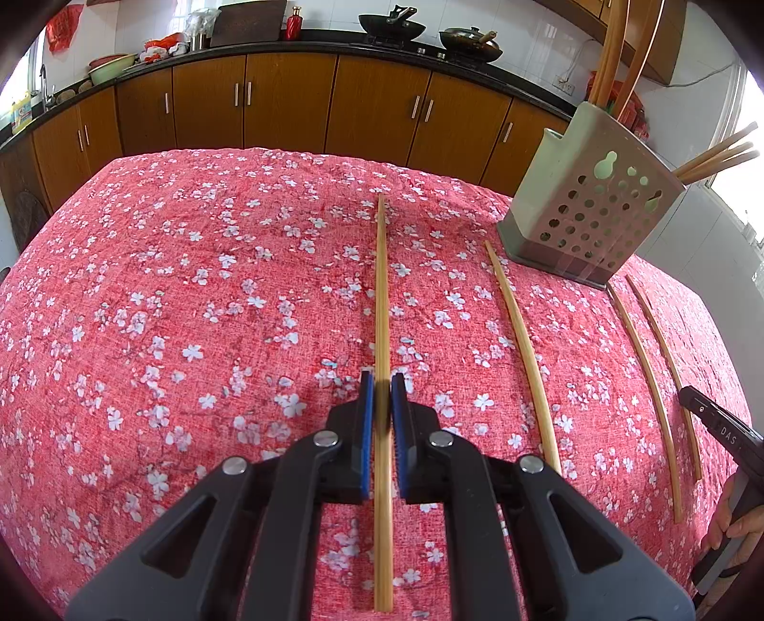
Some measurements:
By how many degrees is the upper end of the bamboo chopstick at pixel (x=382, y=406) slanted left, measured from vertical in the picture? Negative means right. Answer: 0
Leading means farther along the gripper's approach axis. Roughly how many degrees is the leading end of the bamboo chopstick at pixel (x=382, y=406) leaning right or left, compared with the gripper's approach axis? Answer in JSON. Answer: {"direction": "none", "degrees": 0}
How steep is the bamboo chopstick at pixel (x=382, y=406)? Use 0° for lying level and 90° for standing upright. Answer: 0 degrees.
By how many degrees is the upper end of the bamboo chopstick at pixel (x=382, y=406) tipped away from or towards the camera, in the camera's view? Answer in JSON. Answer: {"direction": "away", "degrees": 36}
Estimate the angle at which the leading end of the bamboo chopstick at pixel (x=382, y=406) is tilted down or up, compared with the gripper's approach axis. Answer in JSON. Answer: {"direction": "up", "degrees": 36}
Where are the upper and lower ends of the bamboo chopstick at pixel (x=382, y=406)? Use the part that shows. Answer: (x=381, y=194) and (x=383, y=611)
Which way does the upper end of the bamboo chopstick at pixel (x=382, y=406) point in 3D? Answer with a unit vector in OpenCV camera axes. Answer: x=0.00, y=-0.78, z=0.63
